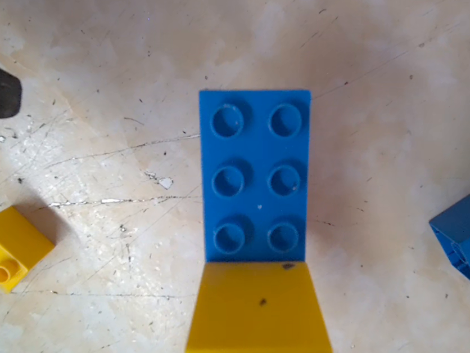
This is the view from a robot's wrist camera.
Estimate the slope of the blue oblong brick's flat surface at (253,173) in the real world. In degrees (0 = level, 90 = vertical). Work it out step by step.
Normal (right, down, forward): (-0.03, 0.20, -0.98)
Up: (0.00, 0.22, -0.98)
Result: 2 degrees
